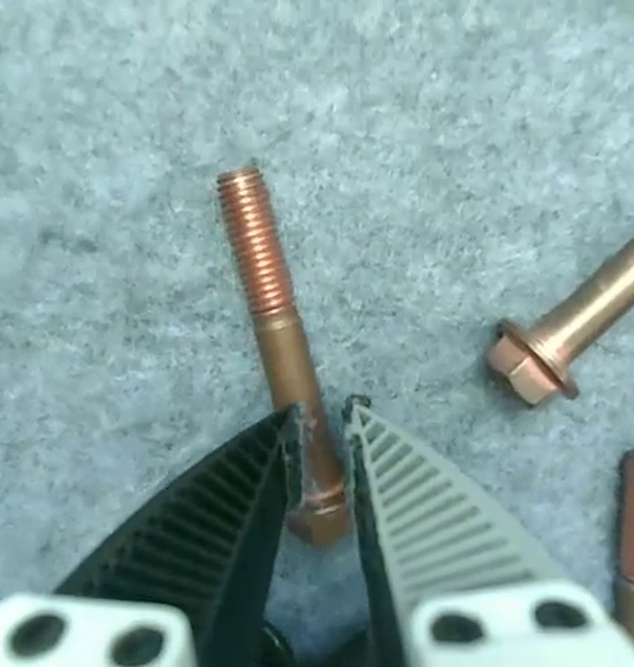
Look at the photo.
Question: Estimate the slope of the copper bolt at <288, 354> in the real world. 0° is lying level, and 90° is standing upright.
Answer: 2 degrees.

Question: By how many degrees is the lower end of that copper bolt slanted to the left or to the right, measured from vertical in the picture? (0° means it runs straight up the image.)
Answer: 17 degrees to the right.

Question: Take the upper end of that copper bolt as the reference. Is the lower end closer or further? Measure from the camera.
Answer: Further.

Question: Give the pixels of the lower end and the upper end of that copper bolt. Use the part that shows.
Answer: <344, 540> and <233, 171>

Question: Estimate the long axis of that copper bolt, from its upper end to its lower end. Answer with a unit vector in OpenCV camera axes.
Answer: [0.27, 0.94, 0.18]

